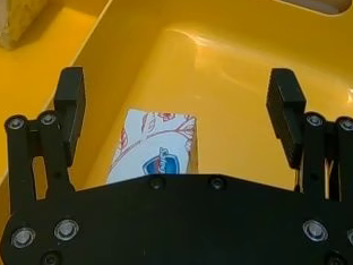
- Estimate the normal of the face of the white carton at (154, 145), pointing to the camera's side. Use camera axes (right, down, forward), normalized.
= x=0.04, y=-0.49, z=-0.87
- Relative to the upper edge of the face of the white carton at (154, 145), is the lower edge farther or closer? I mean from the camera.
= Closer.
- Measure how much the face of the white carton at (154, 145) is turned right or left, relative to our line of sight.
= 0°.
